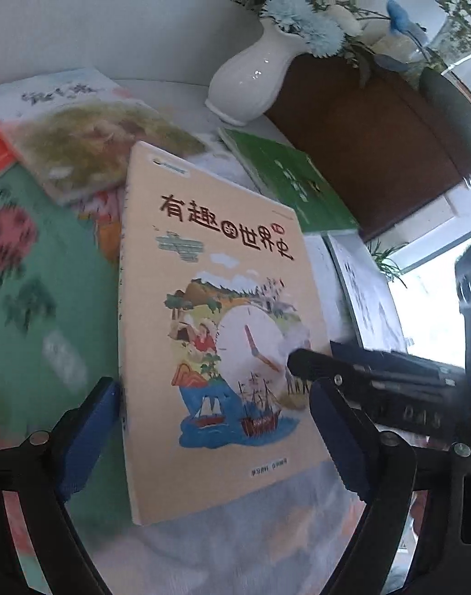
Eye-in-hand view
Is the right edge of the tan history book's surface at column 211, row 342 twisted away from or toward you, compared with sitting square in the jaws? away from me
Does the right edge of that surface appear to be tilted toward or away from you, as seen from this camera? away from me
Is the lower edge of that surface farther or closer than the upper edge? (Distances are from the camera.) closer
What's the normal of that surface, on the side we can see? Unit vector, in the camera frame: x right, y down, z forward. (0.62, -0.38, -0.68)
